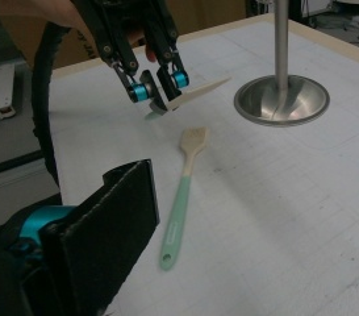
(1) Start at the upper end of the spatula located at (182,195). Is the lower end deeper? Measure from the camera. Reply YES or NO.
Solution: NO
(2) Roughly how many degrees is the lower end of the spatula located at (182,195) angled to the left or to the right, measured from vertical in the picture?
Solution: left by 11°
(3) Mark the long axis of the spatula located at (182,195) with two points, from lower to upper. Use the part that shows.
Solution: (167,269) and (195,126)
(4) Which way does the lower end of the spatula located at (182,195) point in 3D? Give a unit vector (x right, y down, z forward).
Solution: [-0.15, 0.67, -0.72]
